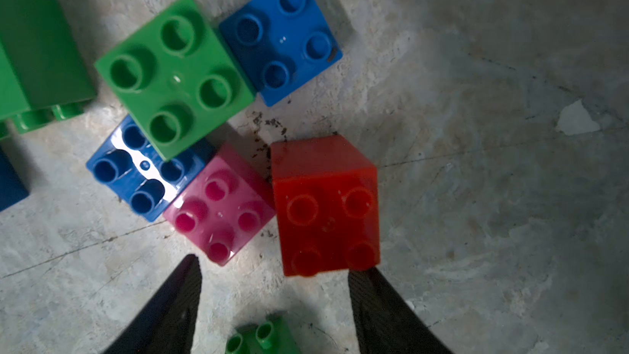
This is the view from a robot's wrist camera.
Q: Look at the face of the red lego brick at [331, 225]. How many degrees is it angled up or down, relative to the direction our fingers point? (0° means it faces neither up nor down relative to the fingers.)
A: 17° up.
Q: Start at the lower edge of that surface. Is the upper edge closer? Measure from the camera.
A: Yes.
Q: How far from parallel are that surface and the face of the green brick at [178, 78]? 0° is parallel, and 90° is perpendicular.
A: 6°.
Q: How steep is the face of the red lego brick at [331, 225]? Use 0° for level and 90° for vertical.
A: 3°.
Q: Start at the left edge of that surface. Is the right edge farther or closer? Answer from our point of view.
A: Farther.
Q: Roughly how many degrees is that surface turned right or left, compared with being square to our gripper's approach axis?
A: 1° right.
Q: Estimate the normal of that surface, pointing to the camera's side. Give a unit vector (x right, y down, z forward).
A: x=0.17, y=0.36, z=-0.92
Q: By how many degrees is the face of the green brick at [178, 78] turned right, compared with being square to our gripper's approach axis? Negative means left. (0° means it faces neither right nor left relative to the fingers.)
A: 6
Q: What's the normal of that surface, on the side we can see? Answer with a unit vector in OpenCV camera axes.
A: x=0.26, y=0.40, z=-0.88
